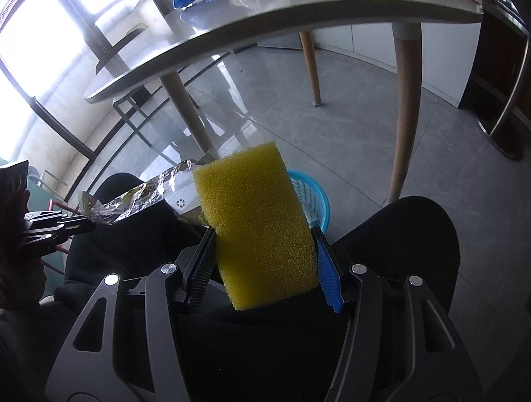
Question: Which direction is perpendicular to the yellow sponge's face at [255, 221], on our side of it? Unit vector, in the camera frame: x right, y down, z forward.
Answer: [-0.07, -0.19, -0.98]

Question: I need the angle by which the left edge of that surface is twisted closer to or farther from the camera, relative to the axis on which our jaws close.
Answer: 5° farther from the camera.

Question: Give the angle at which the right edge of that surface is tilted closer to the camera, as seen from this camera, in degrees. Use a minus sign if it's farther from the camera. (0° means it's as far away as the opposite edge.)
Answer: 7

